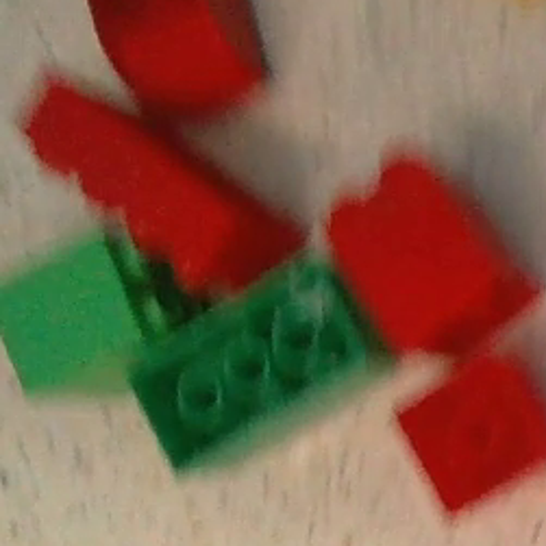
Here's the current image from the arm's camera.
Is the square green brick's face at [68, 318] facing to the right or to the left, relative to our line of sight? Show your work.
Normal (right, down, forward): [-0.56, -0.13, -0.82]
Result: left
